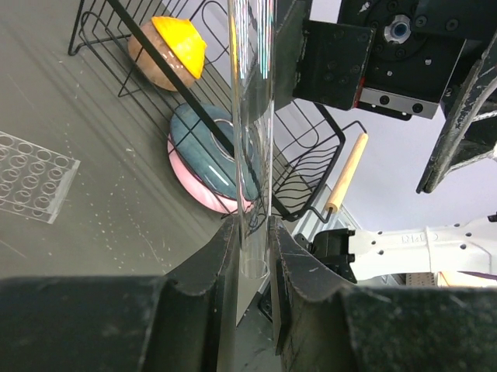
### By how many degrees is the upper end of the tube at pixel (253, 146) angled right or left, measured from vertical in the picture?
left by 1 degree

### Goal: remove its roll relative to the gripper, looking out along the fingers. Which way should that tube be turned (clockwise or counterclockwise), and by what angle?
0 degrees

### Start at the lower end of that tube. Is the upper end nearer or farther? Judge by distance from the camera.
nearer

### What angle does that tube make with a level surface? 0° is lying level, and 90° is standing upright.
45 degrees

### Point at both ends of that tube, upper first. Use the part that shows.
(250, 0) and (255, 278)

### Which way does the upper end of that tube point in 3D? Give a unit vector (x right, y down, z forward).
x=-0.02, y=-0.80, z=-0.60

